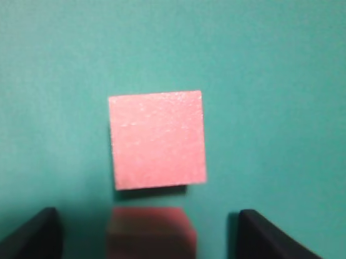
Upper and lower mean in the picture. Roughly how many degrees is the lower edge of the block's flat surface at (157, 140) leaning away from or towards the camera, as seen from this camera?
3° away from the camera

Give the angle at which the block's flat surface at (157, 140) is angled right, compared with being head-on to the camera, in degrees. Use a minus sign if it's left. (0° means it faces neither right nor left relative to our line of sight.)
3

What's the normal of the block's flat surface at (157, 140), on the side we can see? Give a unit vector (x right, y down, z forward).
x=0.11, y=0.02, z=-0.99

